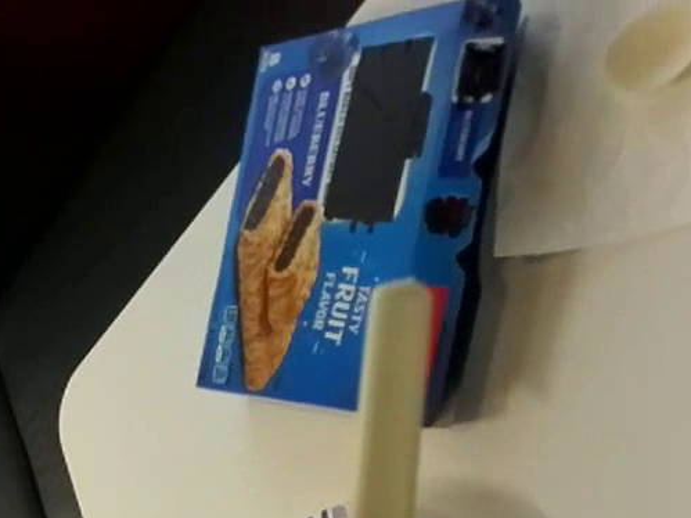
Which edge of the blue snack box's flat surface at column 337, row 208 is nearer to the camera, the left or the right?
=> right
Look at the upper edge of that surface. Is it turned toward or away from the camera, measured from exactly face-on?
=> away
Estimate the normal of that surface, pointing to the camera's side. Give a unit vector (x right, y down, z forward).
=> (-0.65, -0.25, -0.72)
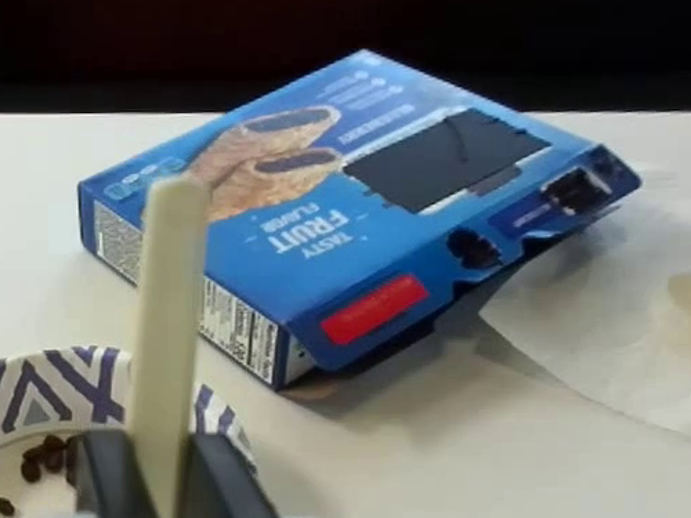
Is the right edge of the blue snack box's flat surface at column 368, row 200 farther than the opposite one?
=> yes
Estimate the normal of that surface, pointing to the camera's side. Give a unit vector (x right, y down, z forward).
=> (0.11, -0.79, -0.61)
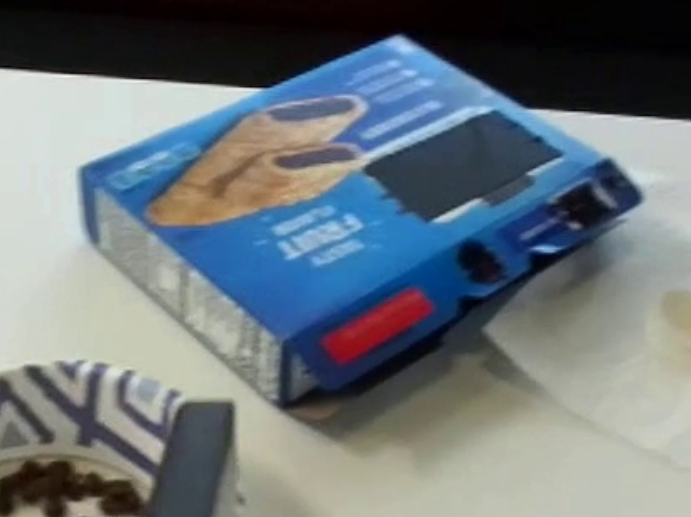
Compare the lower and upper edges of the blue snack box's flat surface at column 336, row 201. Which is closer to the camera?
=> lower
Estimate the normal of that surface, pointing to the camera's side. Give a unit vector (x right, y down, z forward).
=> (0.06, -0.76, -0.65)
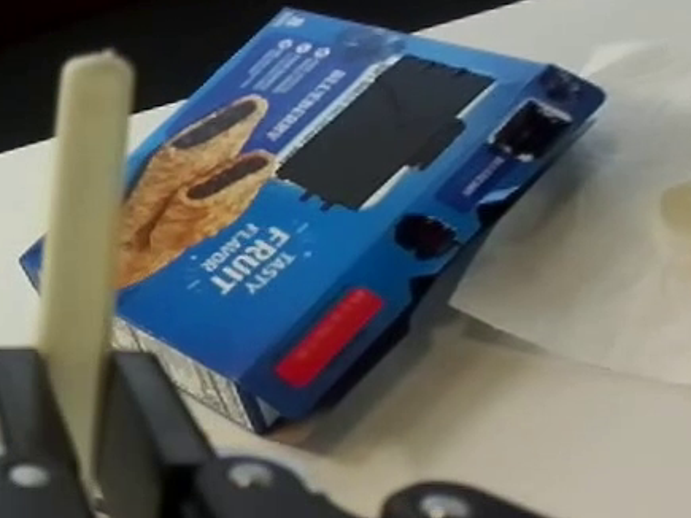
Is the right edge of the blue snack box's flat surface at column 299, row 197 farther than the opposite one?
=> no
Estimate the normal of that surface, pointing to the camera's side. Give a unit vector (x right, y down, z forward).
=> (-0.19, -0.66, -0.73)
